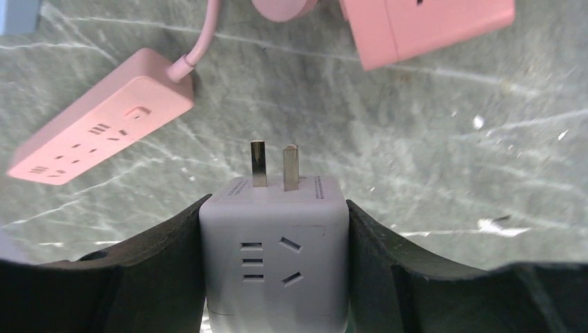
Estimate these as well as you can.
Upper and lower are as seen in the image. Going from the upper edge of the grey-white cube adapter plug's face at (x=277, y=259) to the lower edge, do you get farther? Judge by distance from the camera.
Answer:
yes
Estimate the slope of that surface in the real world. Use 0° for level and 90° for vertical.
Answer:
22 deg
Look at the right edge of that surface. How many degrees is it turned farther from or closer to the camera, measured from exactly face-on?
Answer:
closer by 7 deg
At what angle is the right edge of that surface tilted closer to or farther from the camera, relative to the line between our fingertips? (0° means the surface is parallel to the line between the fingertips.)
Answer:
closer by 4 deg
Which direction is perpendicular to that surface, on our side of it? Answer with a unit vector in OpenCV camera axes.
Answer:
(-0.06, 0.16, -0.99)
